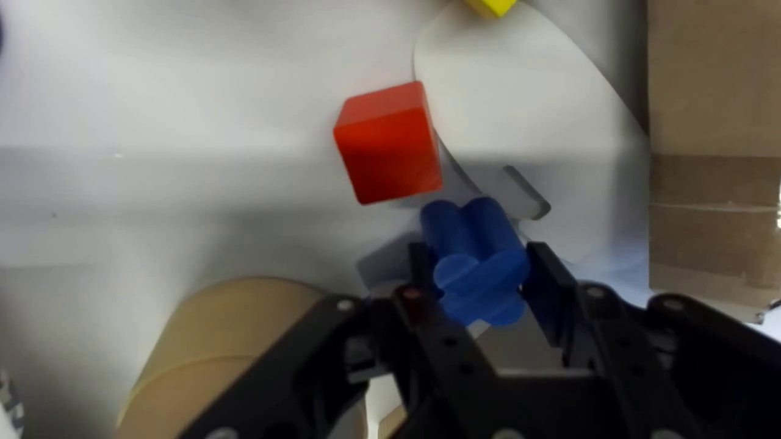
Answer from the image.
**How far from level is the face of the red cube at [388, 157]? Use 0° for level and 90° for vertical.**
3°

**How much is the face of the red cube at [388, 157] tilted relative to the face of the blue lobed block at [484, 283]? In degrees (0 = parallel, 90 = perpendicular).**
6°

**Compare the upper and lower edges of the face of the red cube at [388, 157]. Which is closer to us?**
the upper edge

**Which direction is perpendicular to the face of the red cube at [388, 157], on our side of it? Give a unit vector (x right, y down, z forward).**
x=0.03, y=0.50, z=-0.86

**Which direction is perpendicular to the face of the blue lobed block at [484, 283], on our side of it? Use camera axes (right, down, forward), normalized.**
x=0.13, y=0.45, z=-0.88

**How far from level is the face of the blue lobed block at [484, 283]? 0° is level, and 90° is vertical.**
4°

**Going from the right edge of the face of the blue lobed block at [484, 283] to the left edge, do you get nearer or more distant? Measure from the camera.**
nearer

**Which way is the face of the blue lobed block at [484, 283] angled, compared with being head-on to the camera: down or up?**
down

